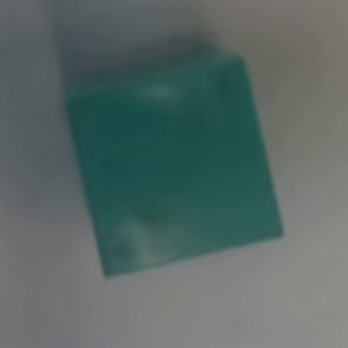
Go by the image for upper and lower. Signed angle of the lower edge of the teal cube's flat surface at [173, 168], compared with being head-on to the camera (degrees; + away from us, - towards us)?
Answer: 8
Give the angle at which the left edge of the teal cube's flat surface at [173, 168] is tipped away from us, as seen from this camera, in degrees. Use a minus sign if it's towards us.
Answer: -6
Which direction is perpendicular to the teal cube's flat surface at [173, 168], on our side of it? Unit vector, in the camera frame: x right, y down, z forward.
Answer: (0.10, 0.14, -0.98)
